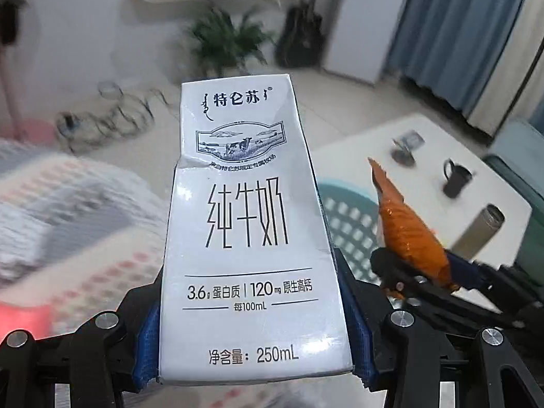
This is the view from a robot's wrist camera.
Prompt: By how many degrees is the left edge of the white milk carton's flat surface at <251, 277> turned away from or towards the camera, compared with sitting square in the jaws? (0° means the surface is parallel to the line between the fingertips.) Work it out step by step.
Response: Normal (right, down, forward): [0.02, -0.57, -0.82]
Line between the fingertips: [1.00, 0.00, 0.06]
Result: Away by 2°

